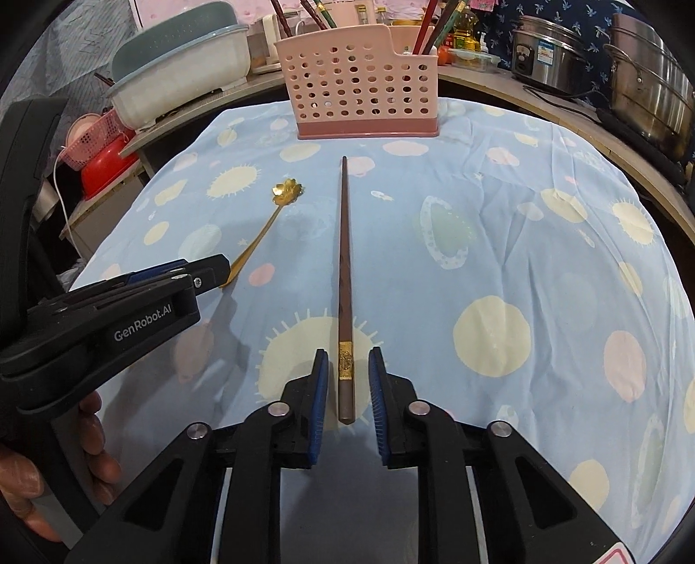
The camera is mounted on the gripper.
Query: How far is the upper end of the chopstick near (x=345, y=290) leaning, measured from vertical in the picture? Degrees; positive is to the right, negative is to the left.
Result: 0
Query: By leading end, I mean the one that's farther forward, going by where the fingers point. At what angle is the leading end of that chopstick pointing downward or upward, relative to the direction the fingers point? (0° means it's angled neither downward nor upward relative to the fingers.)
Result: up by 39°
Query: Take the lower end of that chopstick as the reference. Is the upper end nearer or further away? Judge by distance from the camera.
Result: further away
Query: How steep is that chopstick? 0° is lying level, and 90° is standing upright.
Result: 1°
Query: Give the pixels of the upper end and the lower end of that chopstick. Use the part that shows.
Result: (x=344, y=156) and (x=346, y=424)
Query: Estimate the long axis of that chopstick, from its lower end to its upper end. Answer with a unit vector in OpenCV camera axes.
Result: (-0.01, -0.78, 0.62)
